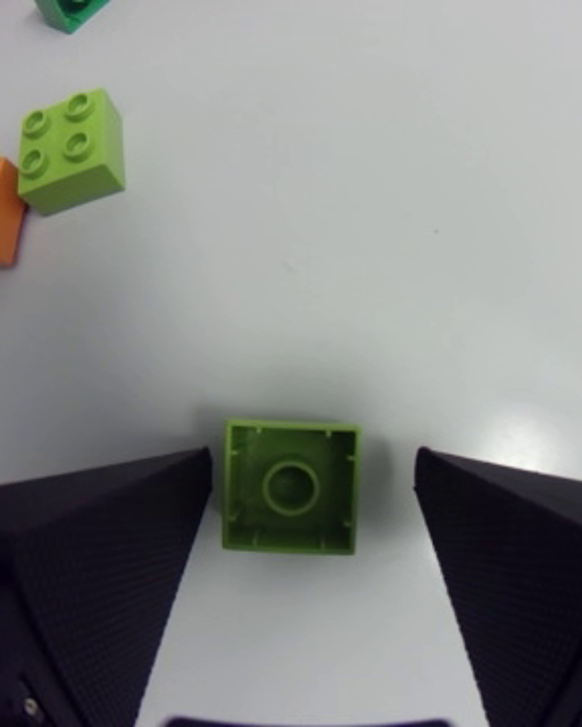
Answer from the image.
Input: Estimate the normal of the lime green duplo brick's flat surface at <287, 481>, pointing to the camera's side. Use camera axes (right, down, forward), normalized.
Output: x=-0.06, y=-0.01, z=-1.00
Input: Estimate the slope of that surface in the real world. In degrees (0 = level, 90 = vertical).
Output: 5 degrees.
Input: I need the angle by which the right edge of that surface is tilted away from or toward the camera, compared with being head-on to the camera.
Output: Toward by 4 degrees.
